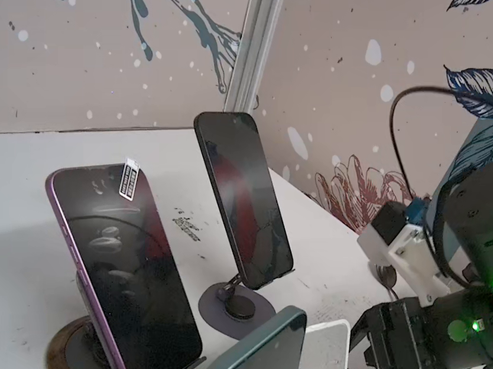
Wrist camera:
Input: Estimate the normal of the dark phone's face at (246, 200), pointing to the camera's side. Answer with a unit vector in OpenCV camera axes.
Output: [0.67, -0.25, -0.70]
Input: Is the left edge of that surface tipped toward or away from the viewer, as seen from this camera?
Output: toward
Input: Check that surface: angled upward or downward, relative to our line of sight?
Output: up
